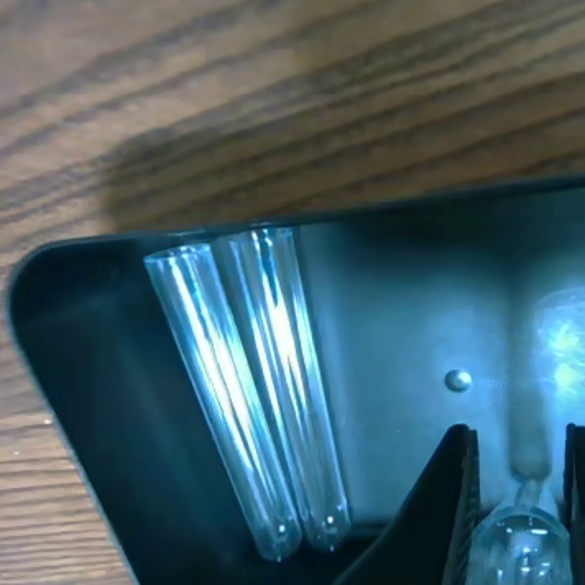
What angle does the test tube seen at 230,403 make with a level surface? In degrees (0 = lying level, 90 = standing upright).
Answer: 1 degree.
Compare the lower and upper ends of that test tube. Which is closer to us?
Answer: Upper.
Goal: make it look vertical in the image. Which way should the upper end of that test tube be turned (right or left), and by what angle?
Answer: Turn it 20 degrees right.
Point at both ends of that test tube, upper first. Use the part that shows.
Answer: 174,248 and 287,557
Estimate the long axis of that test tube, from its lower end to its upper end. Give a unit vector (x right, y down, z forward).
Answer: (-0.26, -0.94, -0.23)
